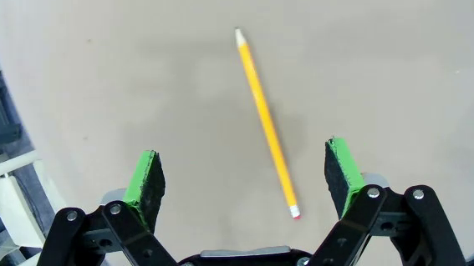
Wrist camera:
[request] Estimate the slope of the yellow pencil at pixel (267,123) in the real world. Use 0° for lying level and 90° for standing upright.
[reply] 0°
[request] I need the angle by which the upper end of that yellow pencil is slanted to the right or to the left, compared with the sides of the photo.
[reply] 17° to the left
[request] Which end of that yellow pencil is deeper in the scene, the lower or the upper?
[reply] The lower end
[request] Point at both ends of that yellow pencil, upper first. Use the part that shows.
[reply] (236,27) and (296,219)
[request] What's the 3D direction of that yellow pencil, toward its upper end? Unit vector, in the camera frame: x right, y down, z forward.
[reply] (-0.31, -0.92, -0.25)
